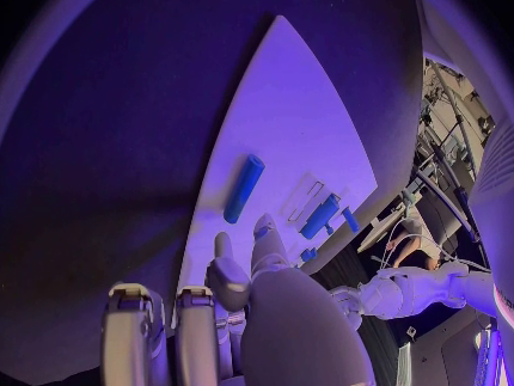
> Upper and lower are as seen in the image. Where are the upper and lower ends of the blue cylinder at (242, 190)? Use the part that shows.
(257, 157) and (227, 222)
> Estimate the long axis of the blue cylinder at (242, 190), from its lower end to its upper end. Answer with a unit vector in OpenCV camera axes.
x=0.49, y=-0.76, z=-0.43
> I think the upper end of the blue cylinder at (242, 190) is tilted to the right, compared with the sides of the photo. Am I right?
yes
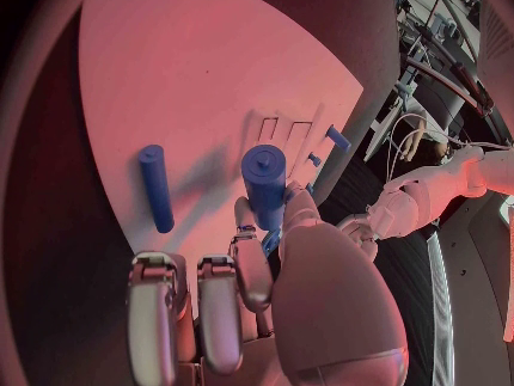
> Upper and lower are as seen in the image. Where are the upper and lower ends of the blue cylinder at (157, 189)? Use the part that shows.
(150, 145) and (167, 232)
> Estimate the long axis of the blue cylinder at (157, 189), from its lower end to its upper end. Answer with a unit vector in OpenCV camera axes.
x=0.20, y=-0.78, z=-0.60
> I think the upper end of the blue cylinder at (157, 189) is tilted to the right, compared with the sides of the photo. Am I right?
no
